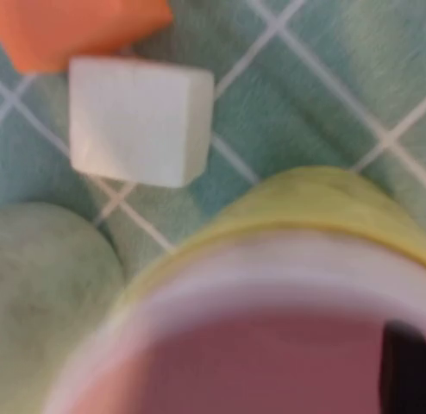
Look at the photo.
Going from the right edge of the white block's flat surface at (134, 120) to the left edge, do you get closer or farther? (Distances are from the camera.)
Farther
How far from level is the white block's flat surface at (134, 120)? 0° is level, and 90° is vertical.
3 degrees
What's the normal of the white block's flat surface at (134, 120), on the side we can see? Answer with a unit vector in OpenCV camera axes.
x=-0.24, y=0.28, z=-0.93
